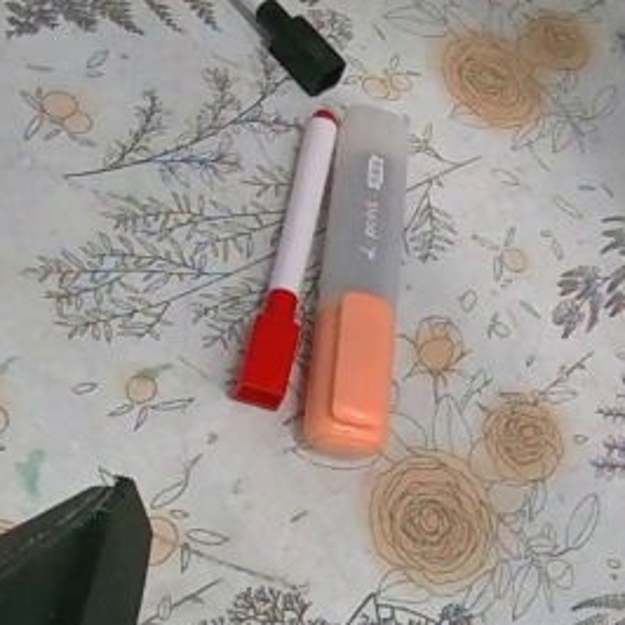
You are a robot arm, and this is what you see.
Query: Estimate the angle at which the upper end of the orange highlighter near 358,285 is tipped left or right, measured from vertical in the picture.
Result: Right by 6 degrees.
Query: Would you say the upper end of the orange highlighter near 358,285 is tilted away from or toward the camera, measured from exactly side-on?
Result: Away.
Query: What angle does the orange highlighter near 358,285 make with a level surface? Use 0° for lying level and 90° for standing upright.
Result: 3 degrees.
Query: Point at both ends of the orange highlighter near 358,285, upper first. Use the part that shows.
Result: 377,109 and 341,456
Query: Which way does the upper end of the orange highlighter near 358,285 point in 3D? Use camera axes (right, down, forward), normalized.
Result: x=0.11, y=-0.84, z=0.54
